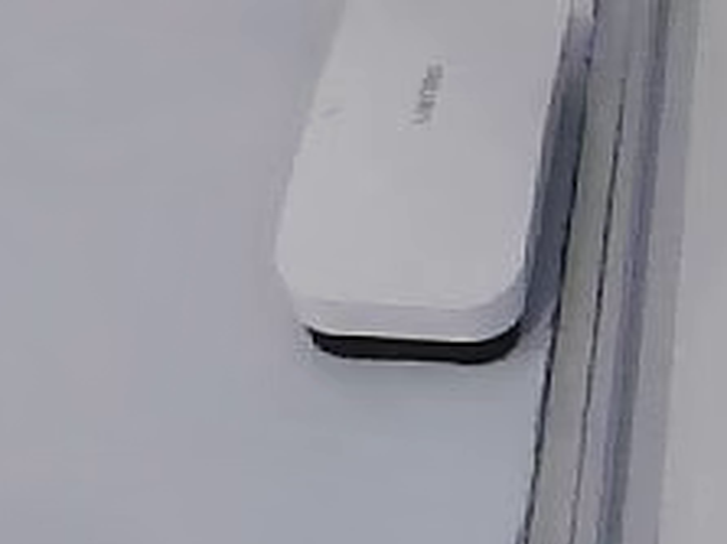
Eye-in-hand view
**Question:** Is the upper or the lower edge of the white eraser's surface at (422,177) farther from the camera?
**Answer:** Upper.

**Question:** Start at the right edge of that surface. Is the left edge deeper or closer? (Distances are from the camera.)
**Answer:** Deeper.

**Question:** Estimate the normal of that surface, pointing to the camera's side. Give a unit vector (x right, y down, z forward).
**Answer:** x=-0.17, y=-0.69, z=-0.71

